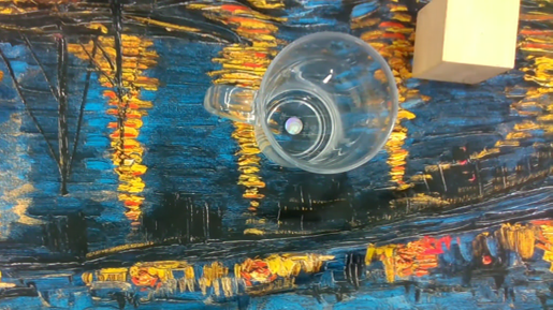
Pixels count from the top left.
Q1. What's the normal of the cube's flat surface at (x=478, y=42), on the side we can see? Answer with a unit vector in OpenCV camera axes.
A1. [0.13, -0.07, -0.99]

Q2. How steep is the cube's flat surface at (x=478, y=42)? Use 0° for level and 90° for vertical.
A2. 1 deg

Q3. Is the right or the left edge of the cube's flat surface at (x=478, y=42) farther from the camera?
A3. right

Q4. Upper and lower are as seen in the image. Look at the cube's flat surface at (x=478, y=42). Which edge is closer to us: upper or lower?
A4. lower

